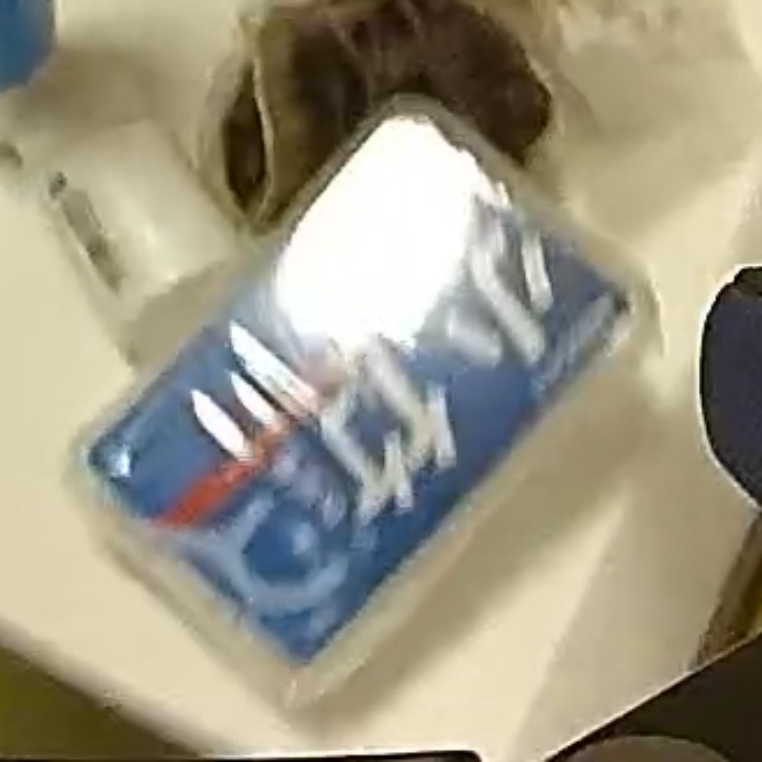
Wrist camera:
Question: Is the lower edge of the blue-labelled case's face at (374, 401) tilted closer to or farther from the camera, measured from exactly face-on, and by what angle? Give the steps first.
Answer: Normal (right, down, forward): x=0.00, y=-0.12, z=-0.99
Result: 6 degrees closer

